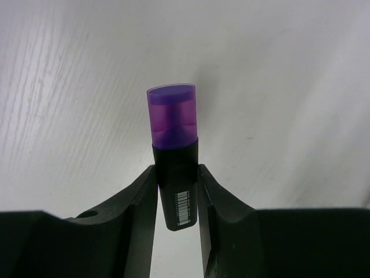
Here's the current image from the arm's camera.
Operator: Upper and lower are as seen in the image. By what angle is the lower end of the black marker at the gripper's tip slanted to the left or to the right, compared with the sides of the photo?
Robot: Right by 4°.
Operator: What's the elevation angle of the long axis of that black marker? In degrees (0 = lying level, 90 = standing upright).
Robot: 8°.
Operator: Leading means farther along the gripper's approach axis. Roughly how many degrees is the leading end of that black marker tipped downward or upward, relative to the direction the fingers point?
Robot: Up by 68°.
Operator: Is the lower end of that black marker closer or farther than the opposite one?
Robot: Farther.
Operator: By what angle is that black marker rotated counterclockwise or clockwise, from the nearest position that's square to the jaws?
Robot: CCW by 2°.
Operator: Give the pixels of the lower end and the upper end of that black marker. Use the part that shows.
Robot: (182, 230) and (172, 84)
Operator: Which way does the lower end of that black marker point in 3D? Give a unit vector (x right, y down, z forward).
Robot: (0.04, 0.88, 0.47)
